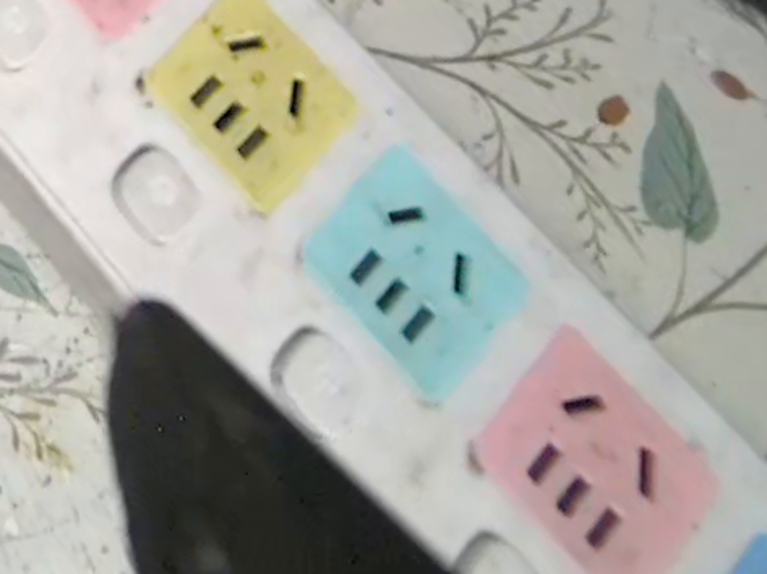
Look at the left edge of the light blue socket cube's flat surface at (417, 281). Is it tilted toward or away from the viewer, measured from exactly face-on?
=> Toward.
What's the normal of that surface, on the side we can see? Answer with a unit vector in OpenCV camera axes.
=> (0.53, -0.02, -0.85)
